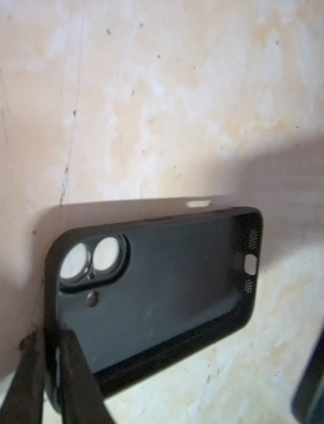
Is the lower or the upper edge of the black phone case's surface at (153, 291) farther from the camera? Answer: Lower.
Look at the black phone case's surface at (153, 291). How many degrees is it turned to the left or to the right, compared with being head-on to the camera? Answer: Right by 50 deg.
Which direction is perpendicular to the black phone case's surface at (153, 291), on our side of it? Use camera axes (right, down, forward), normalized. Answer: x=0.76, y=0.12, z=-0.64
